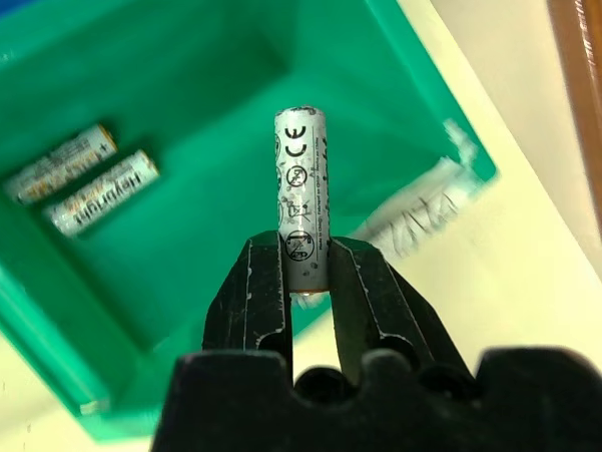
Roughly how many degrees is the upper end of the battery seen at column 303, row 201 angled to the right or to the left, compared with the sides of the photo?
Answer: 3 degrees left
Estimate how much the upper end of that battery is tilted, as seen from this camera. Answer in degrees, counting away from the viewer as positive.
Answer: 6
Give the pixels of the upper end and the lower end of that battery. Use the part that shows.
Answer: column 298, row 107 and column 308, row 293
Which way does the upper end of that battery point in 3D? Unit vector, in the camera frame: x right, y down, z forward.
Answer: x=-0.05, y=-1.00, z=0.04
